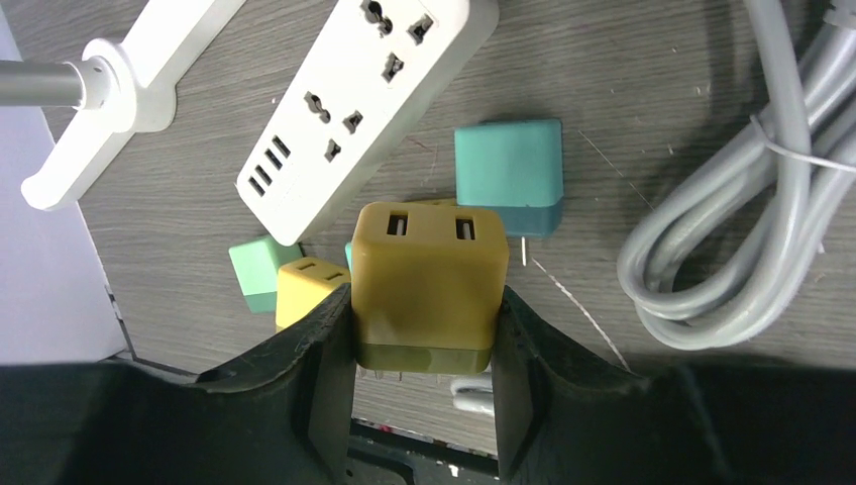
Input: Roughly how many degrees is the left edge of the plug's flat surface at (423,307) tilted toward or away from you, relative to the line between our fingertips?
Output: 2 deg away from me
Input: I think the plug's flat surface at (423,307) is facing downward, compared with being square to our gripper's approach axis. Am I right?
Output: No
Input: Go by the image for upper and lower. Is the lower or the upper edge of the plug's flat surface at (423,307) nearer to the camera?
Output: The upper edge
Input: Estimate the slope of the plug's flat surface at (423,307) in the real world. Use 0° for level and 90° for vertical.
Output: 26 deg
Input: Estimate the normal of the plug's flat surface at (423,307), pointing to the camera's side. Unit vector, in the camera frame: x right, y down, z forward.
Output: x=-0.04, y=0.45, z=-0.89
